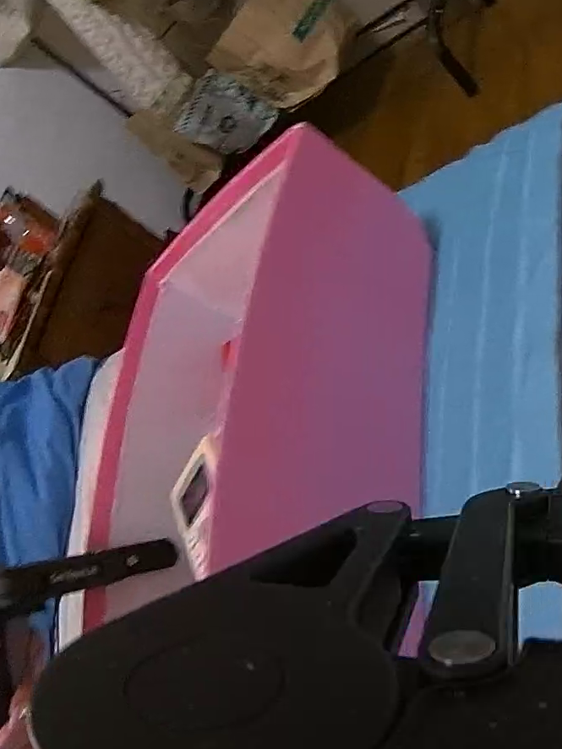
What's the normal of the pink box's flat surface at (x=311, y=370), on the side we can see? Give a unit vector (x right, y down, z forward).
(0.56, -0.28, -0.78)
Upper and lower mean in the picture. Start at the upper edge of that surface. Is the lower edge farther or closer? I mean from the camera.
closer
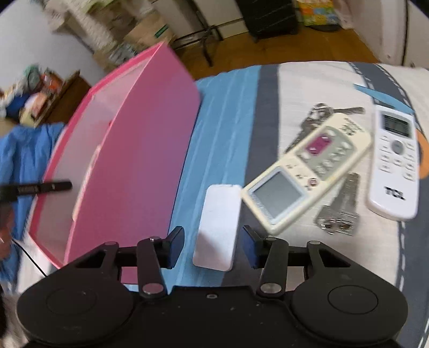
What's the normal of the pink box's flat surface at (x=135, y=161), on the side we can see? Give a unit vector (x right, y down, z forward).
(0.89, -0.04, -0.46)
